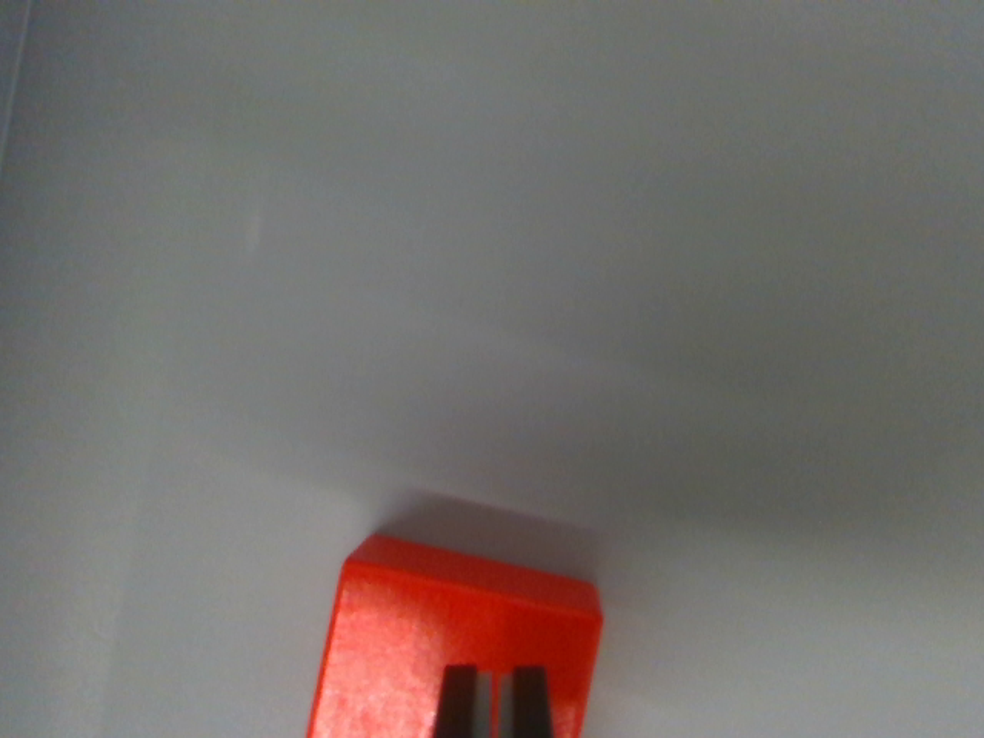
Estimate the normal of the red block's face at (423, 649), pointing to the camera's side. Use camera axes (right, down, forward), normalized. x=-0.05, y=0.04, z=-1.00
